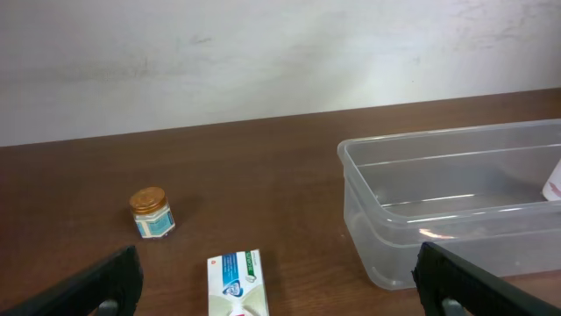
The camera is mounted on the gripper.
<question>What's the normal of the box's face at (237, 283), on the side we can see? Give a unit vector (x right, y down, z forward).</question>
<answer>(-0.10, -0.75, -0.66)</answer>
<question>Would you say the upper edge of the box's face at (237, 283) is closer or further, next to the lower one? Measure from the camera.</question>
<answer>Further</answer>
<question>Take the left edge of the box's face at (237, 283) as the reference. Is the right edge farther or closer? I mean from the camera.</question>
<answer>Closer</answer>
